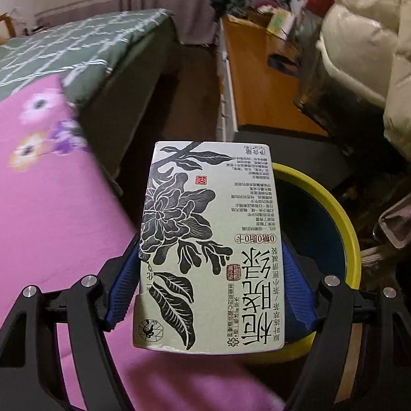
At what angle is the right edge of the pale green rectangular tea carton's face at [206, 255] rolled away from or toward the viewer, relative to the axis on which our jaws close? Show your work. Normal (right, down, forward): [0.00, -0.45, -0.89]
Line between the fingertips: [1.00, 0.01, 0.01]
Result: toward the viewer by 1°
